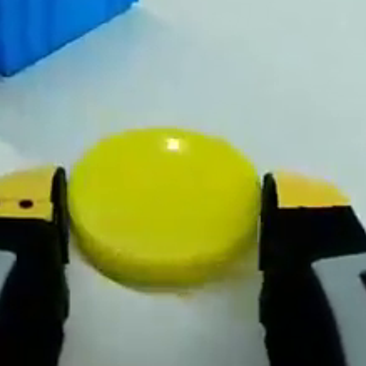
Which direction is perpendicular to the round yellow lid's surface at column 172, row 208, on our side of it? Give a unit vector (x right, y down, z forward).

(0.10, -0.66, -0.75)

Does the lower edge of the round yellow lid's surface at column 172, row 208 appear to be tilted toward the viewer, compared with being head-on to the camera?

Yep.

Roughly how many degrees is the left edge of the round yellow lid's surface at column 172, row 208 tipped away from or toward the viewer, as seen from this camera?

6 deg toward.

